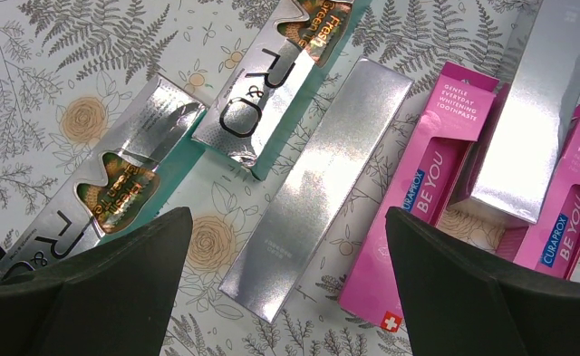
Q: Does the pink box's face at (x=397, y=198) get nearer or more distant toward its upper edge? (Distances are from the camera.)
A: More distant
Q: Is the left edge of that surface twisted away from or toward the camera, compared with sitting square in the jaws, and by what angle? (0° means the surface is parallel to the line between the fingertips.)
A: Away from the camera by 8 degrees
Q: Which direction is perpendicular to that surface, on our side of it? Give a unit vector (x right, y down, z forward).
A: [-0.15, -0.20, -0.97]
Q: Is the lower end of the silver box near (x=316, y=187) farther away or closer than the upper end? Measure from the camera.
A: Closer
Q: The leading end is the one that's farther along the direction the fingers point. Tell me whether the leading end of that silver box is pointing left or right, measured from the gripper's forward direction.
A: Right
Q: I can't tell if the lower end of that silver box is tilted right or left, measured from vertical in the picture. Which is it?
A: Left
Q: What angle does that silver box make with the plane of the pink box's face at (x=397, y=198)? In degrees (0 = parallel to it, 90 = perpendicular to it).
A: 0 degrees
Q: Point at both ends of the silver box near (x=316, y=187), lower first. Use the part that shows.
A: (x=246, y=308) and (x=386, y=66)
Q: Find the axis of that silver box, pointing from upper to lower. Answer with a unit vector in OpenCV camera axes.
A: [-0.51, 0.86, -0.11]
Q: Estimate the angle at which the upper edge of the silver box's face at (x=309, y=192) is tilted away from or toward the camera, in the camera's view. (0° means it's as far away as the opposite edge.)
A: Away from the camera by 9 degrees
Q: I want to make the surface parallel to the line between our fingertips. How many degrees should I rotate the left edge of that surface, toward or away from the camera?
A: Turn it toward the camera by 6 degrees
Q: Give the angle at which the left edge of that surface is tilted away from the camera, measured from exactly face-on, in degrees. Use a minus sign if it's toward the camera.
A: 3
